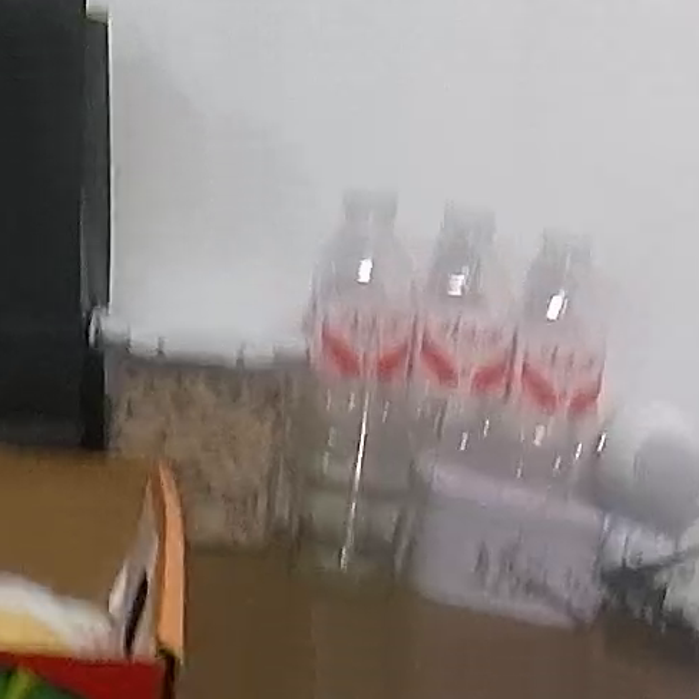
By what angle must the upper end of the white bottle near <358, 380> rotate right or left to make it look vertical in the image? Turn it 3° left.
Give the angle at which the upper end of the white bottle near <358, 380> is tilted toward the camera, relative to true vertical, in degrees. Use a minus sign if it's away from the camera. -37
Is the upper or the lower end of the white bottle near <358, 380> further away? Upper.
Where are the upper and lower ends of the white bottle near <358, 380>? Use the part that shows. <365, 189> and <343, 572>
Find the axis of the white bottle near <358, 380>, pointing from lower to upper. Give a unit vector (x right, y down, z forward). [0.08, -0.82, 0.57]
